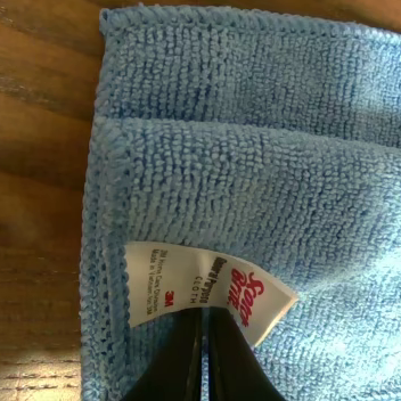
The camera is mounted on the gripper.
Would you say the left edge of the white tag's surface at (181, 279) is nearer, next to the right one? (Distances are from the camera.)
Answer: yes
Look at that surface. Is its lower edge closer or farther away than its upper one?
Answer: farther away
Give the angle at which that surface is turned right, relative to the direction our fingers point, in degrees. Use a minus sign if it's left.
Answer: 15
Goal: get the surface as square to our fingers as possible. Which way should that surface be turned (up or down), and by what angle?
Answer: turn it 12 deg down
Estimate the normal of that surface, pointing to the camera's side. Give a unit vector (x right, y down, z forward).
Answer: [0.25, 0.25, -0.93]
